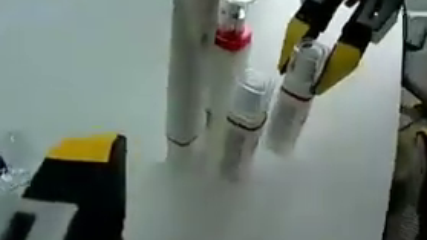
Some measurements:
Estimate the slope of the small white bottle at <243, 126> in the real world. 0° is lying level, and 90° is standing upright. 88°
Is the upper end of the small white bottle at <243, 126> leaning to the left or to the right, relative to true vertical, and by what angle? 1° to the right
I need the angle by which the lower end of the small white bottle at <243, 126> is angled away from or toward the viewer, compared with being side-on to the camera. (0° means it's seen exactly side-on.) 46° away from the viewer
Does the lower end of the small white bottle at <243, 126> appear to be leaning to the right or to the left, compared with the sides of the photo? to the left
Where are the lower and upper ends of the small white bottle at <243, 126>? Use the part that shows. <227, 178> and <259, 73>
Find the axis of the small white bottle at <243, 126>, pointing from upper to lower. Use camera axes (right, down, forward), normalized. (-0.15, 0.70, 0.70)
